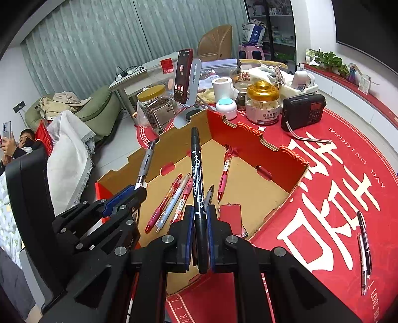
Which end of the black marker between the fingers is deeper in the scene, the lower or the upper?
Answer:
Upper
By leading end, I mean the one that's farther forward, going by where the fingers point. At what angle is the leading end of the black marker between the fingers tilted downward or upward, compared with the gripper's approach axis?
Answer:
Up by 40 degrees
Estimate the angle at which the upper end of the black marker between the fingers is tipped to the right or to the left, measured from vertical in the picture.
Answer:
Left by 4 degrees
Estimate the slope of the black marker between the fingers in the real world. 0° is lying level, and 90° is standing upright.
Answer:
5 degrees
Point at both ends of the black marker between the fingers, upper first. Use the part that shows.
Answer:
(194, 127) and (203, 273)
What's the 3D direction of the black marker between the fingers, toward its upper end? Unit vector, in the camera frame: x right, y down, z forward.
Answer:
[-0.05, -0.78, 0.62]
